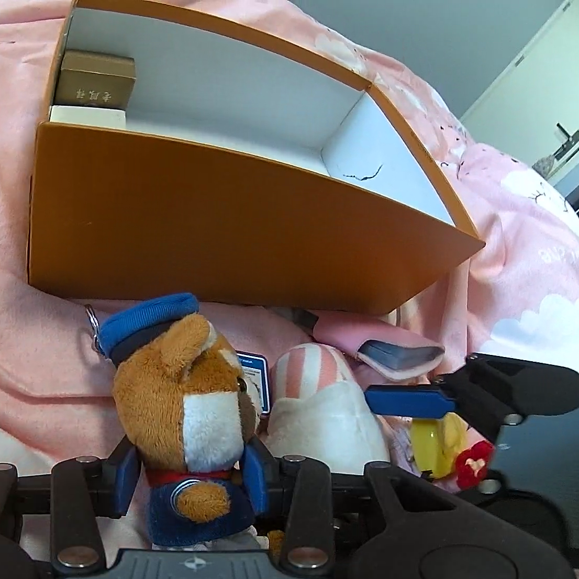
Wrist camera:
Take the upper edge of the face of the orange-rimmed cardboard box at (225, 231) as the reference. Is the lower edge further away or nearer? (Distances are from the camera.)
further away
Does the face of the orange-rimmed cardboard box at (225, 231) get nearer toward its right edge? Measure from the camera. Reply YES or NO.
NO
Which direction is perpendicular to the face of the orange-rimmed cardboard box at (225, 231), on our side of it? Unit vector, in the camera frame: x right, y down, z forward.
x=0.27, y=0.84, z=-0.47
